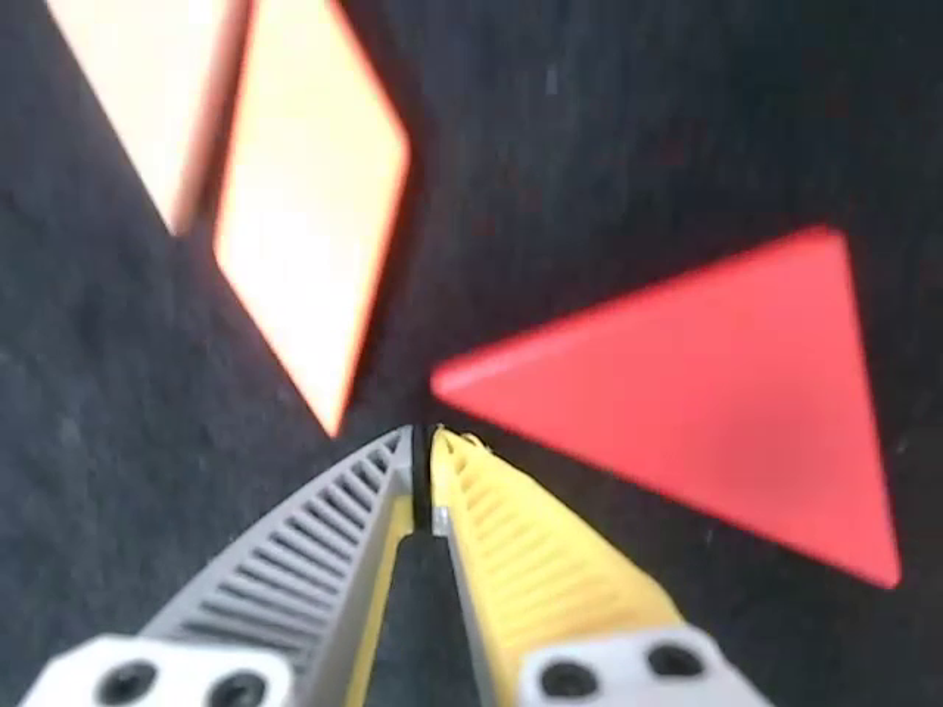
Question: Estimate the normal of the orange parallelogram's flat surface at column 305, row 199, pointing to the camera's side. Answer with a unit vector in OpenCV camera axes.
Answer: x=-0.03, y=0.31, z=-0.95

